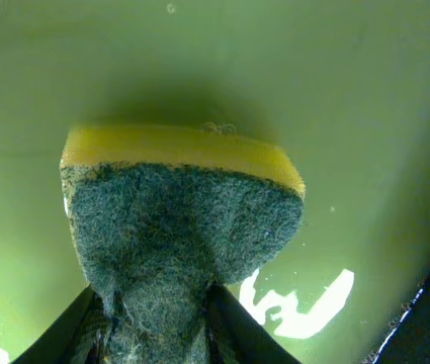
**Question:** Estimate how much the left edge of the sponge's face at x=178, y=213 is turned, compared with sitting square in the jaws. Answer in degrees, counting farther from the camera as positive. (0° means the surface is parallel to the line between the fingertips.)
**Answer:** -1

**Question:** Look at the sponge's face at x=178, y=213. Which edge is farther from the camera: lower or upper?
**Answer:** lower

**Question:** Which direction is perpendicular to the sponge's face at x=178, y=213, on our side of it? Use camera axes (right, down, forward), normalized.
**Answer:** (0.18, 0.41, -0.89)

